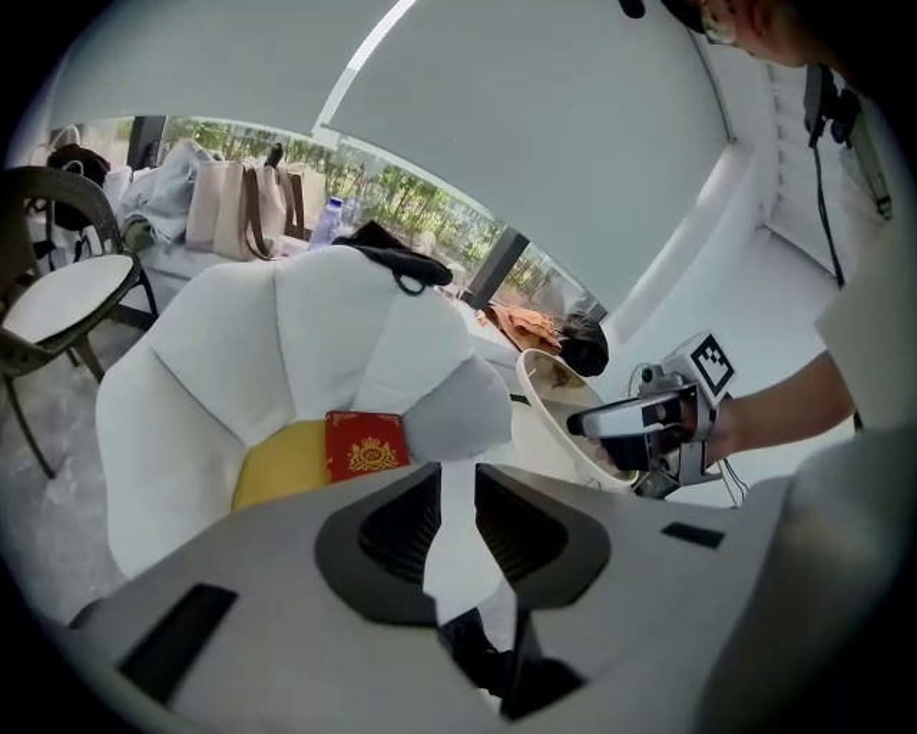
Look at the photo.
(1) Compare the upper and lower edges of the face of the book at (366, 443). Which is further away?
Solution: upper
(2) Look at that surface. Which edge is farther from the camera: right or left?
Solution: right
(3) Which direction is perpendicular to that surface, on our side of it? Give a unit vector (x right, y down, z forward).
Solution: (0.57, -0.60, -0.57)
